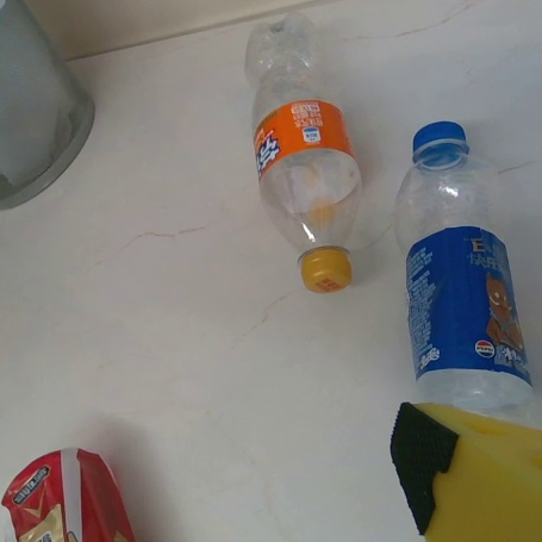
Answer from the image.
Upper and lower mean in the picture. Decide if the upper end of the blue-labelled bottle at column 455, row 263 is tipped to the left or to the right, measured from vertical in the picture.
left
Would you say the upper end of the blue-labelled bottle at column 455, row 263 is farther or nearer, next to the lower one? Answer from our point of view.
farther
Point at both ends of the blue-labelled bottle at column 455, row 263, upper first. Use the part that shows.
column 433, row 123 and column 477, row 410
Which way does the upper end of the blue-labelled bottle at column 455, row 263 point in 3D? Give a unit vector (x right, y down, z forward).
[0.09, -0.83, 0.54]
